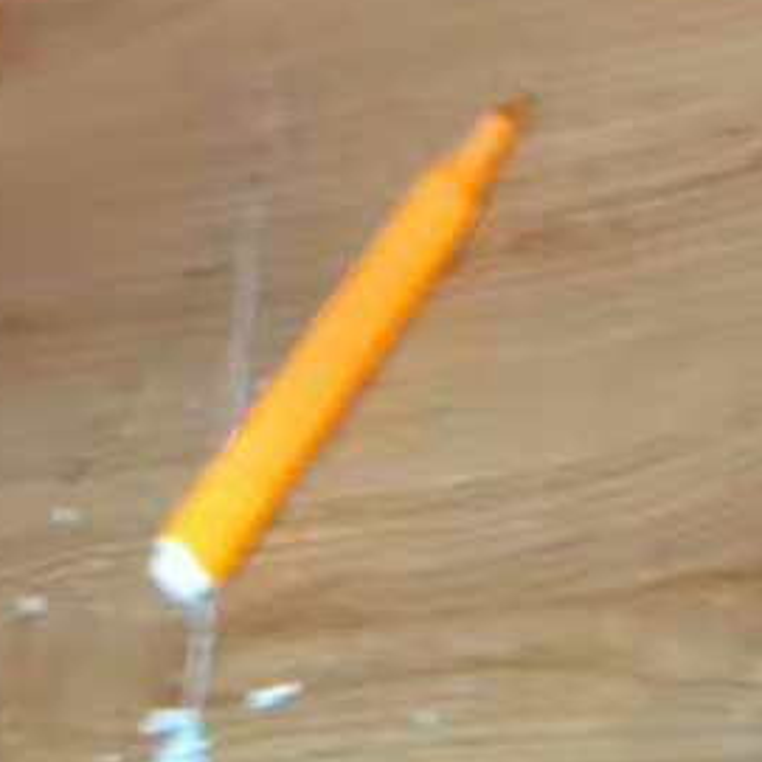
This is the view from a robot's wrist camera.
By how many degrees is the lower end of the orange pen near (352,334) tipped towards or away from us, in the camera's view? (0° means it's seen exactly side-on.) Towards by 12°
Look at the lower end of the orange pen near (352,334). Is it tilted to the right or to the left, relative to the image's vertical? Left
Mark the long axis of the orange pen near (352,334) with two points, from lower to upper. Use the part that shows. (167,595) and (519,100)
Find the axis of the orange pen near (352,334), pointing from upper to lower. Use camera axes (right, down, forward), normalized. (-0.62, 0.76, -0.20)
